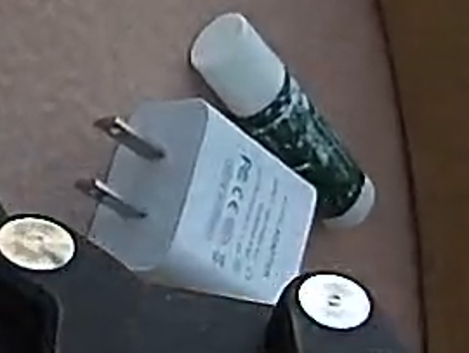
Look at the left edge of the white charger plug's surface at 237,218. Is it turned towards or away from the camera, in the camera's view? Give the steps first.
Normal (right, down, forward): [0.81, -0.03, -0.59]
Result: towards
